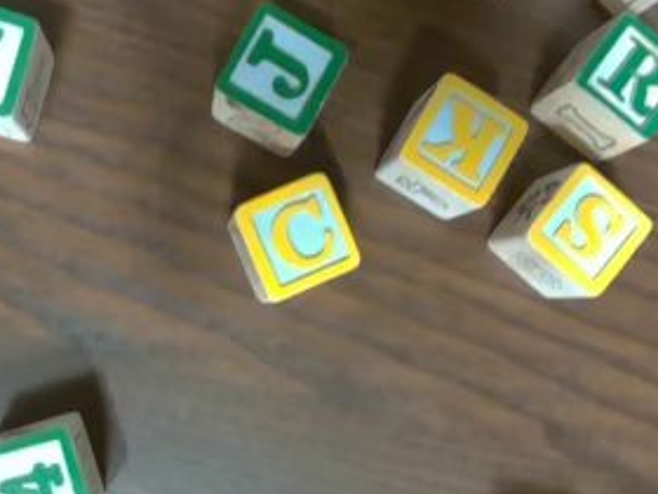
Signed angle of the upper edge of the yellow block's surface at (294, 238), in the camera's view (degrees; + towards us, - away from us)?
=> -6
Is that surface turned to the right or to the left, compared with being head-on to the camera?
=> To the right
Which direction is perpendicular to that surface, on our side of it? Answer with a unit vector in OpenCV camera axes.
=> x=0.18, y=-0.10, z=-0.98
